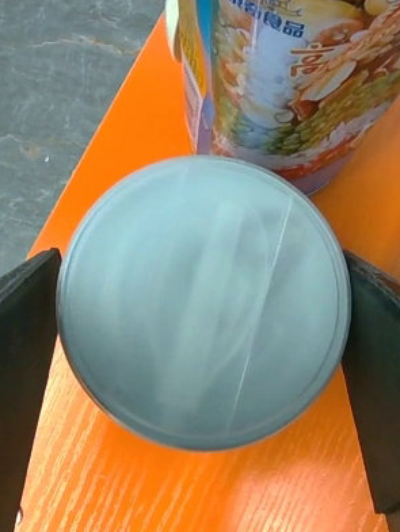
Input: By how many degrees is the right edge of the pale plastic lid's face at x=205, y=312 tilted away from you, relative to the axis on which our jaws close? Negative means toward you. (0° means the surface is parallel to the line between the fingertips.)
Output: 0
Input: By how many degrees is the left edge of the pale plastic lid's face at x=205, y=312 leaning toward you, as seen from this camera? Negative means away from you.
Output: 1
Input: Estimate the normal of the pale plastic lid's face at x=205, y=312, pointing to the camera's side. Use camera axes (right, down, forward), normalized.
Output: (0.00, -0.12, -0.99)
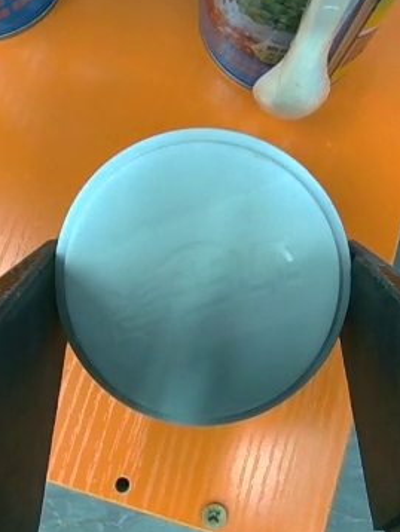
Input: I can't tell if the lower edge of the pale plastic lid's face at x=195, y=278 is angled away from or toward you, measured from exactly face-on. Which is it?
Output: away from me
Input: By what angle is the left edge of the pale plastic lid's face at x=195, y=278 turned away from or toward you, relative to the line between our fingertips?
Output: 1 degree toward me
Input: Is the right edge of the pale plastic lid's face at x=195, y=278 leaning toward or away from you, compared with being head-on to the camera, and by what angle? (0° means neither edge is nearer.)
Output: 0 degrees
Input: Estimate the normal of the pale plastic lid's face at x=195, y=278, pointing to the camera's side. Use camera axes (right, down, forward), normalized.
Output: (0.01, 0.16, -0.99)
